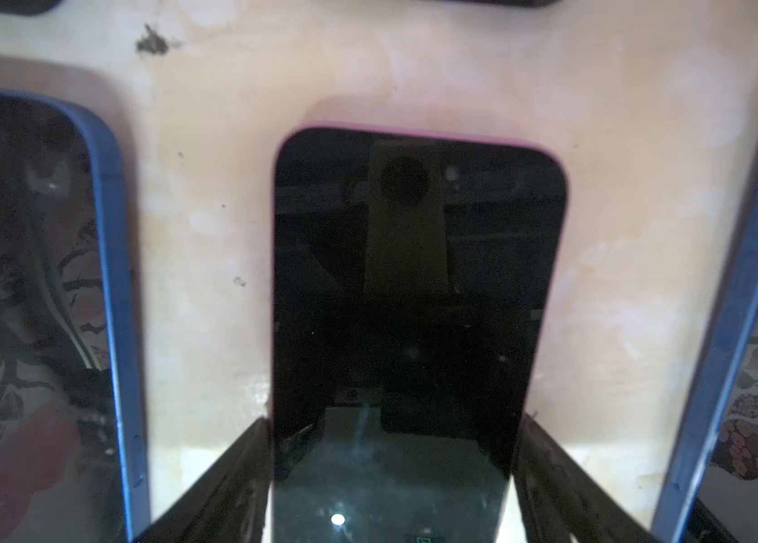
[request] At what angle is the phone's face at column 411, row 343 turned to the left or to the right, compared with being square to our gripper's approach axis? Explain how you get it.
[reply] Normal (right, down, forward): x=-0.06, y=0.28, z=-0.96
Fingers: x=0.02, y=-0.49, z=0.87
Result: to the left by 2 degrees
